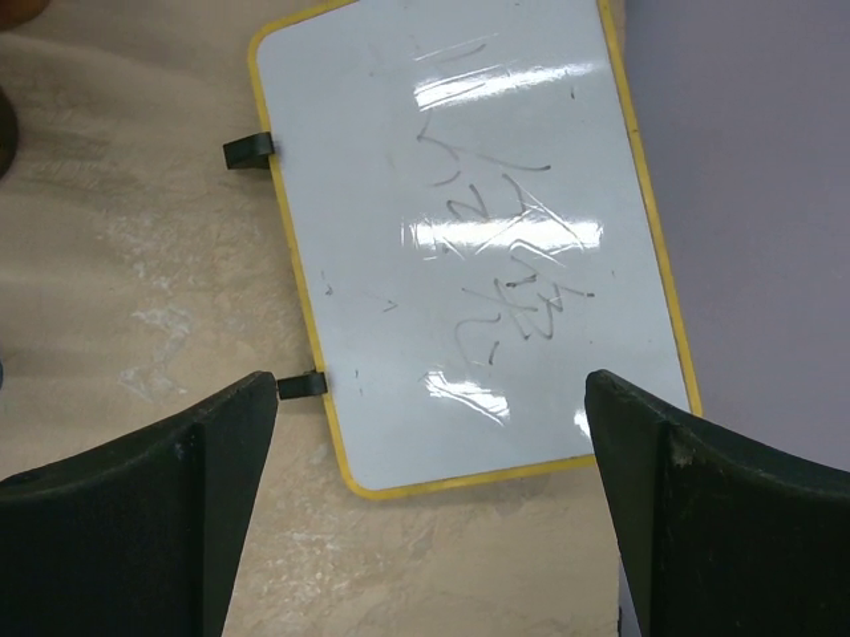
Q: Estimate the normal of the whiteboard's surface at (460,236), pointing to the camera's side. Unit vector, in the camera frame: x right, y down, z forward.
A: [-0.21, 0.03, -0.98]
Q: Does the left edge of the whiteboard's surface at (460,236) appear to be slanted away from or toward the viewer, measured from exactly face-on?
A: Away from the viewer.
